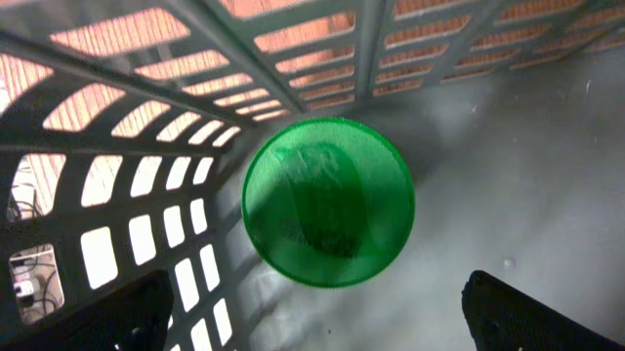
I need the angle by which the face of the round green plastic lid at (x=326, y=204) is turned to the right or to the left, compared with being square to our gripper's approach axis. 5 degrees to the left
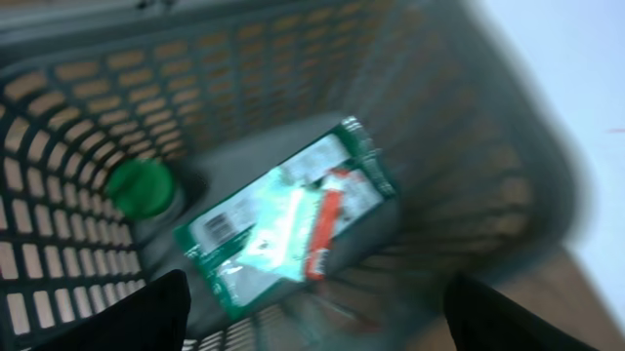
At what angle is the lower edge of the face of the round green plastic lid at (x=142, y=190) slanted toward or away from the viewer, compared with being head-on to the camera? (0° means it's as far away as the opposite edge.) 15 degrees toward the viewer
